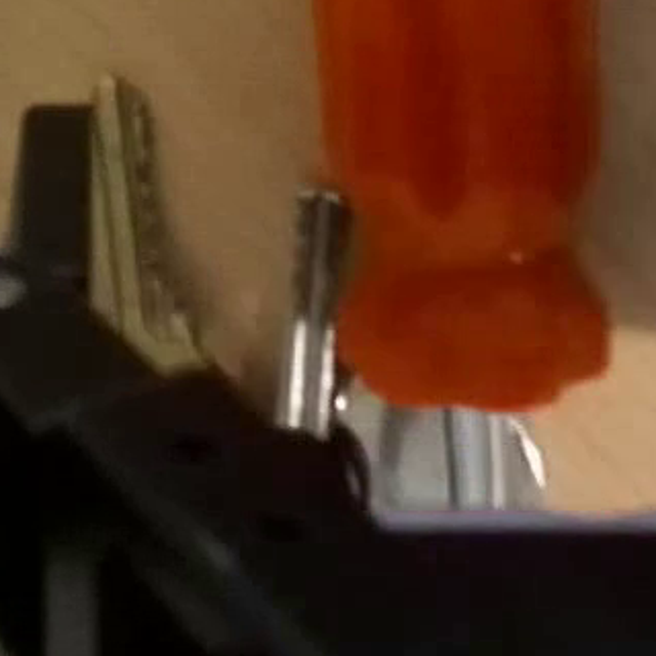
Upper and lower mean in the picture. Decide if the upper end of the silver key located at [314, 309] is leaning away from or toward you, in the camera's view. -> toward
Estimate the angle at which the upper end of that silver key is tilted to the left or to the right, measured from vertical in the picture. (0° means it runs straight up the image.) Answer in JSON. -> {"direction": "right", "degrees": 5}
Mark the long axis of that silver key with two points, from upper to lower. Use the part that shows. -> [325, 187] and [303, 435]
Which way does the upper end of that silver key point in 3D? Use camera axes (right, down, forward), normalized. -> [0.10, -0.94, -0.33]
